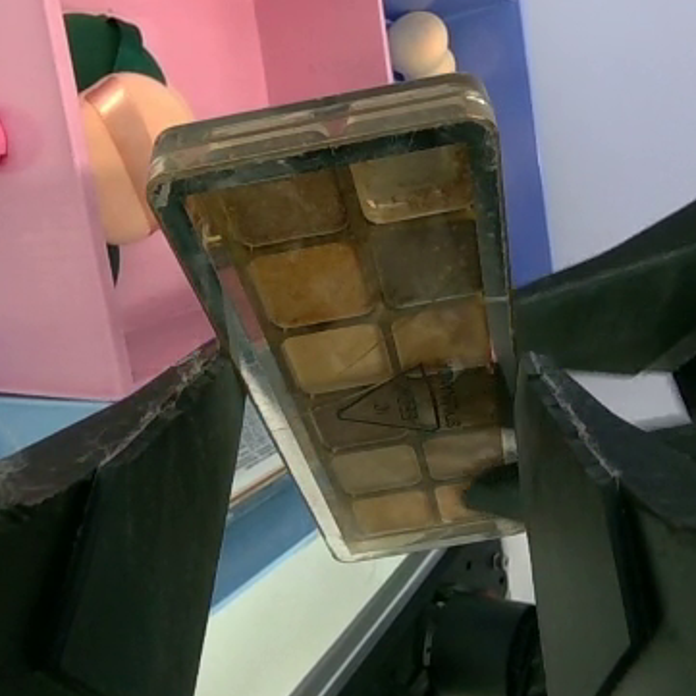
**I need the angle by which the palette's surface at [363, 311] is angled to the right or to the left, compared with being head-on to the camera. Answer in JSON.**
{"direction": "none", "degrees": 0}

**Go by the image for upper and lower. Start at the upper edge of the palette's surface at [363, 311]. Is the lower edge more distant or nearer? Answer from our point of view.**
more distant

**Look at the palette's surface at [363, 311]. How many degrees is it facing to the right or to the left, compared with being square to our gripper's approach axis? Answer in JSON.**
{"direction": "right", "degrees": 3}

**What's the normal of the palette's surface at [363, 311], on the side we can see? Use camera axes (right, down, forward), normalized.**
(-0.02, 0.75, -0.67)

